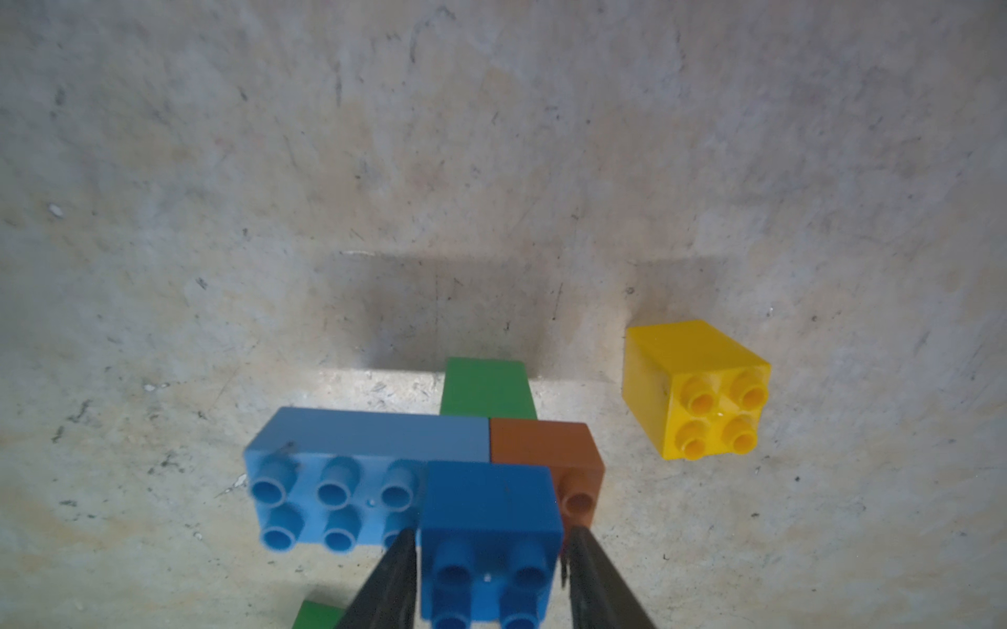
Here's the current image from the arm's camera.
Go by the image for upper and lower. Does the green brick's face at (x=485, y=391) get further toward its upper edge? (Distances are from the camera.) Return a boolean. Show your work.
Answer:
Normal (right, down, forward): [0.08, -0.92, -0.39]
Result: True
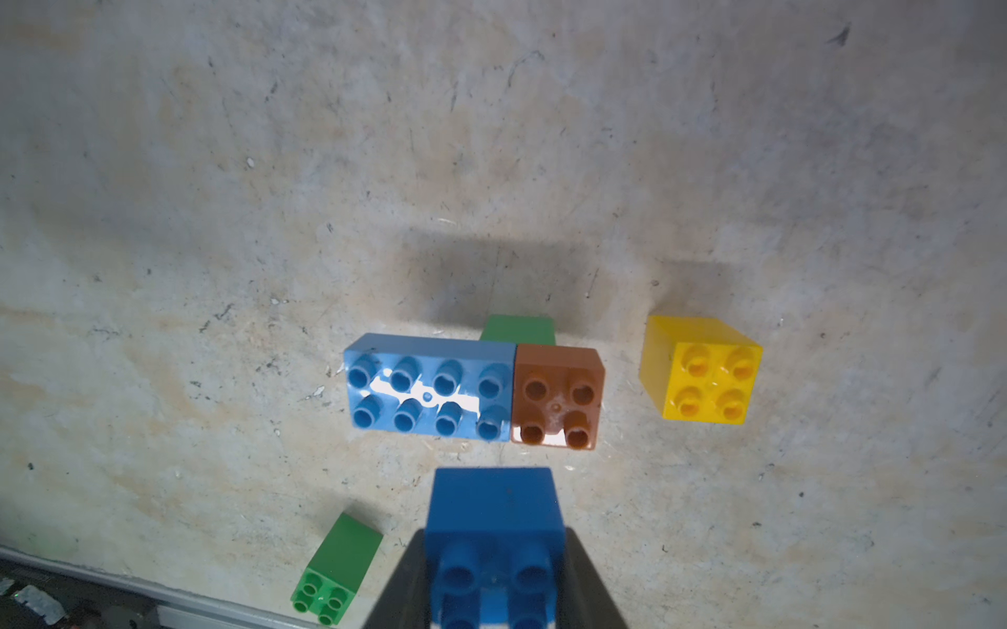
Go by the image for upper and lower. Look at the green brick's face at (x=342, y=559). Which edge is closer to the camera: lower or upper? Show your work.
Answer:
Normal (right, down, forward): [0.45, -0.82, -0.36]
Result: Lower
